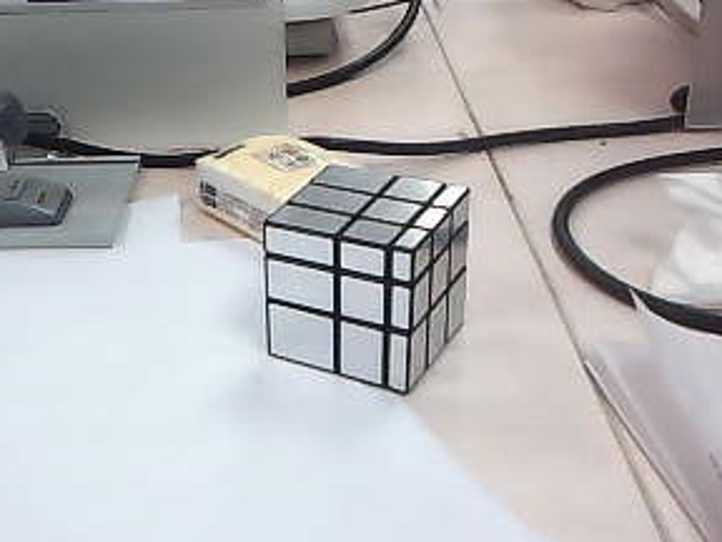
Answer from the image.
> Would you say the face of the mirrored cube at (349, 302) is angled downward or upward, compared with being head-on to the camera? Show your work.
Normal (right, down, forward): [-0.42, 0.44, -0.79]
Result: Downward
